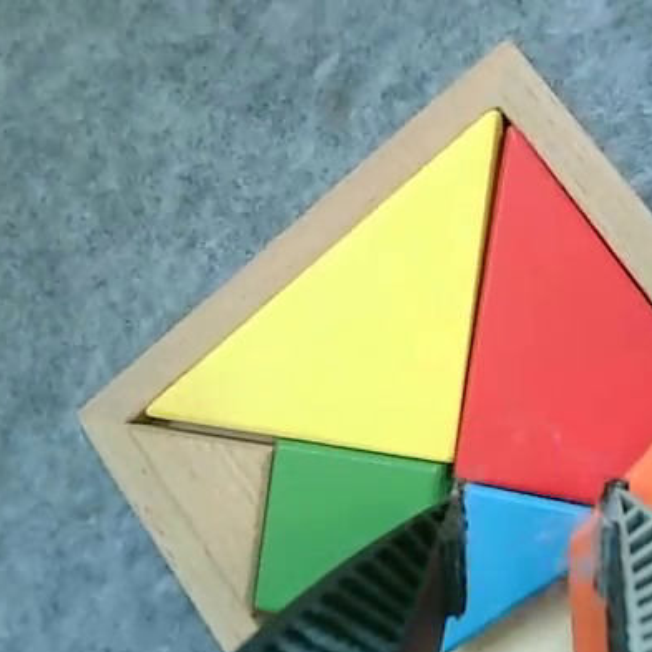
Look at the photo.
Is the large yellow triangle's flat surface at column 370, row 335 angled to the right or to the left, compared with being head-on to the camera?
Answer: to the left
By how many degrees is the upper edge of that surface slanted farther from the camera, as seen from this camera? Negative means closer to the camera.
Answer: 4
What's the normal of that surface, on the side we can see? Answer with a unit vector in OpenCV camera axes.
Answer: [-0.44, -0.08, -0.90]
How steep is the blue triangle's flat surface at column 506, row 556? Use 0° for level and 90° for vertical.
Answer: 2 degrees
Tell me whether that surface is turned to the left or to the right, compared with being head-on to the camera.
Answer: to the left
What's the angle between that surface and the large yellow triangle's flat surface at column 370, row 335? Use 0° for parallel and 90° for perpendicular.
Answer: 2 degrees
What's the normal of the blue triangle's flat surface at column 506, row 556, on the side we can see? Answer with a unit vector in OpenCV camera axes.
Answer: [-0.41, -0.07, -0.91]
